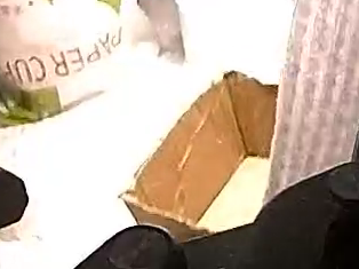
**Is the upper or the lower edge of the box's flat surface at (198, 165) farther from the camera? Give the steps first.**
Normal (right, down, forward): (0.78, 0.09, -0.62)
Result: The lower edge

